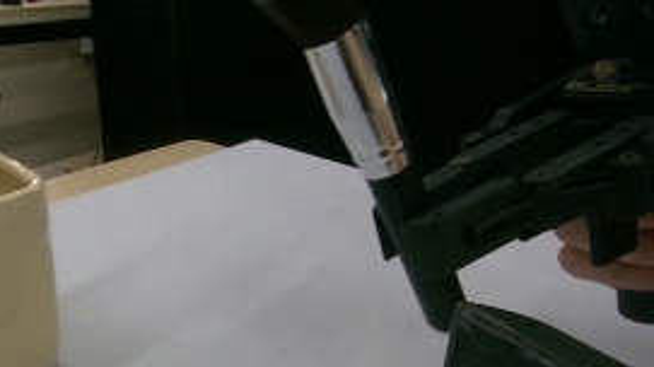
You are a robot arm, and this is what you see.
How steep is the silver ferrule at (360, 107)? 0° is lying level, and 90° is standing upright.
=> 57 degrees
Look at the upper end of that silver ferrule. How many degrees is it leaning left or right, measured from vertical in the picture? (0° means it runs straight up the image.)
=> 22 degrees left
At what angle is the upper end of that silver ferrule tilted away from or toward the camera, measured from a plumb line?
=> 8 degrees toward
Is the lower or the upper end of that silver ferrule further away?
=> lower
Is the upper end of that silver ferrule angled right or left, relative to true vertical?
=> left
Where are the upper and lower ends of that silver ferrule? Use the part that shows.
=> (331, 37) and (388, 175)
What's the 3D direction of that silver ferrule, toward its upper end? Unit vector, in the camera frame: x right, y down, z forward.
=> x=-0.40, y=-0.83, z=-0.38
